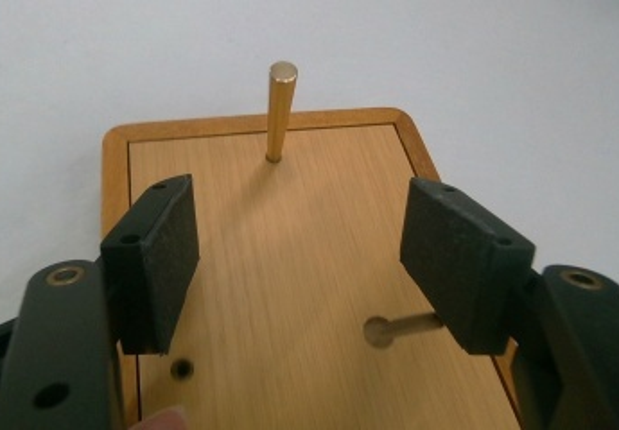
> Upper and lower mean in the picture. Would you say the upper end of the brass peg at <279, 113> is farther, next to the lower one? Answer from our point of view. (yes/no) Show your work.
Ends: upper <285, 61>; lower <273, 162>
Axis, lower to upper (right, down, forward): [0.15, -0.44, -0.89]
Result: No
